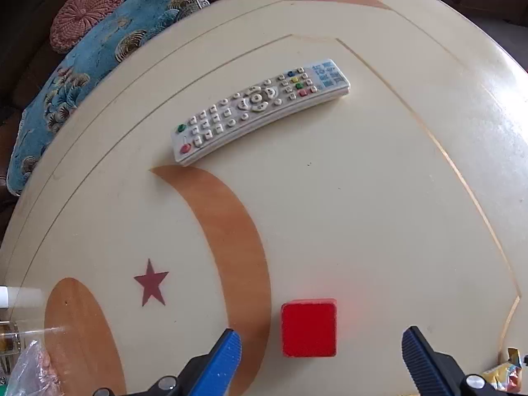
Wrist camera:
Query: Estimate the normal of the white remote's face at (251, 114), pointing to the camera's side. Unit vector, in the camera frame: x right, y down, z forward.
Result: (-0.26, -0.28, -0.92)
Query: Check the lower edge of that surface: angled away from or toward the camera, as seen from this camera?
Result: Toward
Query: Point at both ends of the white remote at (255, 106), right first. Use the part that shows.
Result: (345, 73) and (171, 153)
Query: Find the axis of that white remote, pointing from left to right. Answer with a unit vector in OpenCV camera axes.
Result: (0.89, -0.43, -0.12)
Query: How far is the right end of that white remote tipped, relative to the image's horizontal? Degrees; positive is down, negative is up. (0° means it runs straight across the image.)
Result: -25
